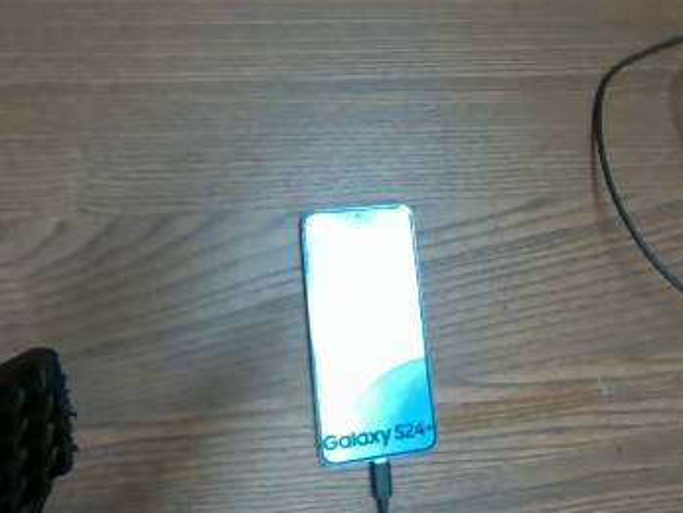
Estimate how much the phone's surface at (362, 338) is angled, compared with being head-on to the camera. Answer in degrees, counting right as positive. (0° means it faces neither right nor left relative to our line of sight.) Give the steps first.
Normal (right, down, forward): x=0.15, y=-0.07, z=-0.99
Result: 11
